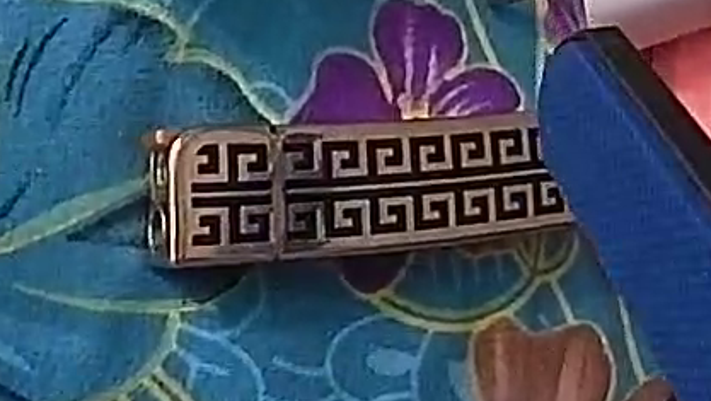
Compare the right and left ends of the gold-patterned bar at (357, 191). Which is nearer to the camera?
Left
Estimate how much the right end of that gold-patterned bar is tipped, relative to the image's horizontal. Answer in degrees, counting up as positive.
4
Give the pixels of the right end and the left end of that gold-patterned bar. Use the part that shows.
(566, 168) and (147, 200)
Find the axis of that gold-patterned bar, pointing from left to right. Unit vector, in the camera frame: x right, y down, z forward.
(0.91, -0.05, 0.42)
